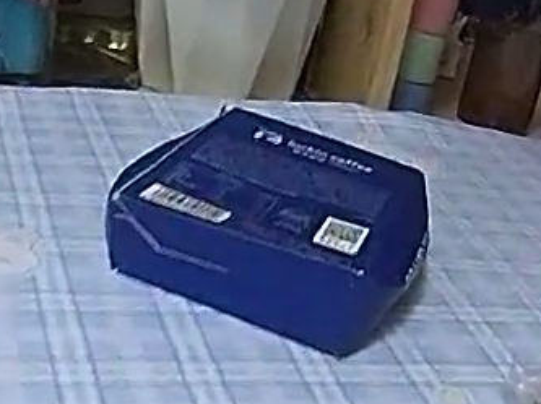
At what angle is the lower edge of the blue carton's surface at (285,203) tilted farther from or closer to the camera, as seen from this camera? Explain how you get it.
Normal (right, down, forward): x=0.23, y=-0.88, z=-0.42
Result: closer by 64 deg
